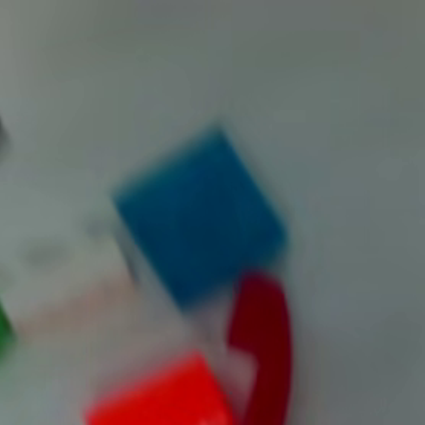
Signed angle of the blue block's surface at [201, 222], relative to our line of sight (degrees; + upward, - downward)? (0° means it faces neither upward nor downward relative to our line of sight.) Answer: 17
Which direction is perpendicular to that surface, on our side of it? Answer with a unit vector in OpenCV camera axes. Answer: x=-0.01, y=-0.30, z=-0.95
